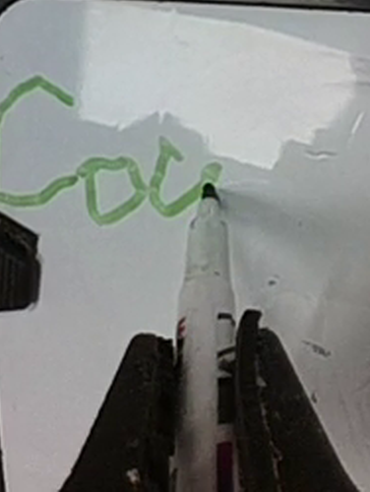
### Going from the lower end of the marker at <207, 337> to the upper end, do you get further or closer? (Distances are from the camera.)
further

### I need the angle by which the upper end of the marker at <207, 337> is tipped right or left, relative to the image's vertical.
right by 1°

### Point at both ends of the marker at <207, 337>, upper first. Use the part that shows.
<210, 184> and <203, 491>

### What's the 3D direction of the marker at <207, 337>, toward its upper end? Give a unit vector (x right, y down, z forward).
(0.04, -0.52, 0.86)

